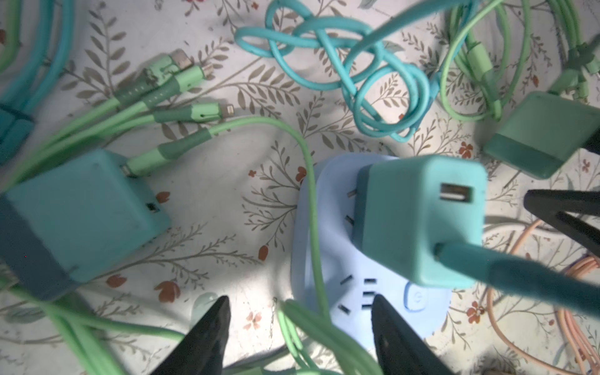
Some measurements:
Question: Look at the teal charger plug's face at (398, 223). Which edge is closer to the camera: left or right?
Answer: right

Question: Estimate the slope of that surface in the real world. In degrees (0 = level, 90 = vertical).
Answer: 86 deg

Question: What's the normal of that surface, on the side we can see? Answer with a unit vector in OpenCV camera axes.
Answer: (-0.97, -0.09, -0.21)

